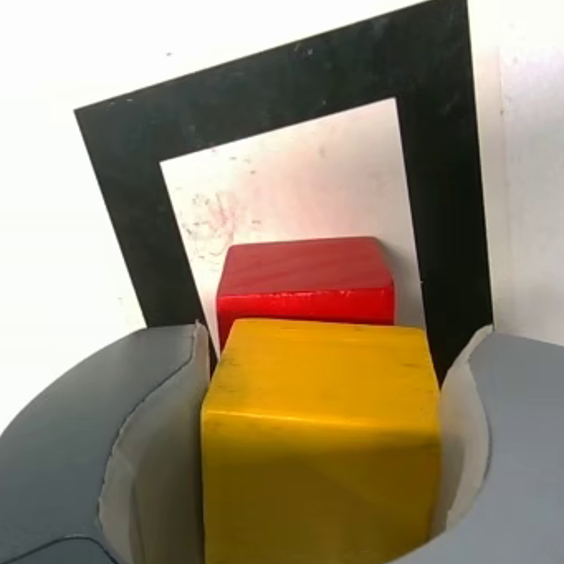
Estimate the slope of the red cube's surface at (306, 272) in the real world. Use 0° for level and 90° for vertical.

89°

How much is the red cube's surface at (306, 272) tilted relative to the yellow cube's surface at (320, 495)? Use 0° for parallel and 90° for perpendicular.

83°

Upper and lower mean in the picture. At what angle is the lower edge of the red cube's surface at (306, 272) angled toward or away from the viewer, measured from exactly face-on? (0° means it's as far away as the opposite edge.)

70° toward the viewer

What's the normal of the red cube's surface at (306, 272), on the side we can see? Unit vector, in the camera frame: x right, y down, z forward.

x=-0.05, y=-0.94, z=-0.35

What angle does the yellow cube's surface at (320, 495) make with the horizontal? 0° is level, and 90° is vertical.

7°

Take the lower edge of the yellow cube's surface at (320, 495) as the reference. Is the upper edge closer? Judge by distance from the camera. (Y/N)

Y

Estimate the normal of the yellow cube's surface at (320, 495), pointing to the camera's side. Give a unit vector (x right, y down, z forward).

x=-0.05, y=0.23, z=-0.97

